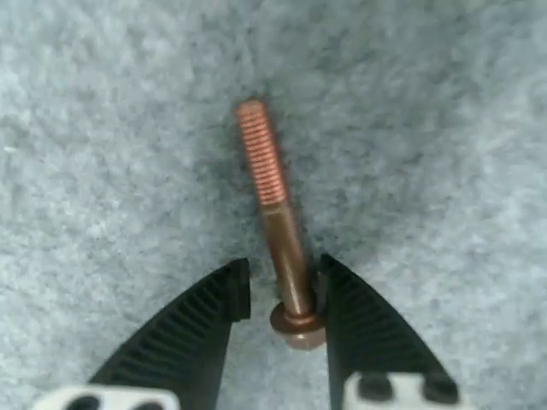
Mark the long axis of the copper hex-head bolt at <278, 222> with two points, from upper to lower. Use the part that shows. <250, 100> and <308, 349>
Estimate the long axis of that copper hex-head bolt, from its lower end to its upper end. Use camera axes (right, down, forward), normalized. (-0.22, -0.95, -0.21)
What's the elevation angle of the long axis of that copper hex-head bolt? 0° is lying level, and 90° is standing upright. 11°
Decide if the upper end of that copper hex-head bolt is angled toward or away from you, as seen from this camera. toward me
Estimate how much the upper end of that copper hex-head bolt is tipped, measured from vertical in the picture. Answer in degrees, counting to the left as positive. 13
